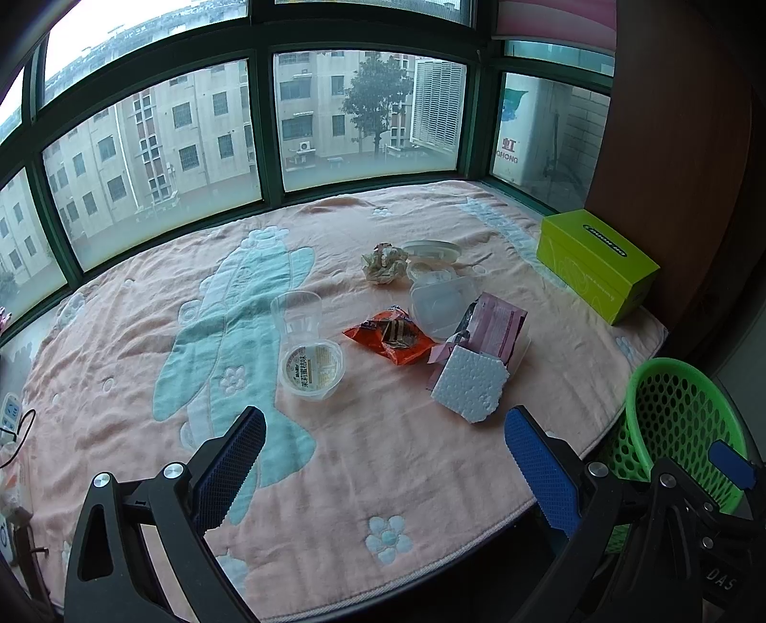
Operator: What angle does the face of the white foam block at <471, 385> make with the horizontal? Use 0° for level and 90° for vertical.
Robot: 40 degrees
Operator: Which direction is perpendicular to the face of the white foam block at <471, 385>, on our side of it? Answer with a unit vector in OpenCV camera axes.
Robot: x=-0.23, y=-0.16, z=-0.96
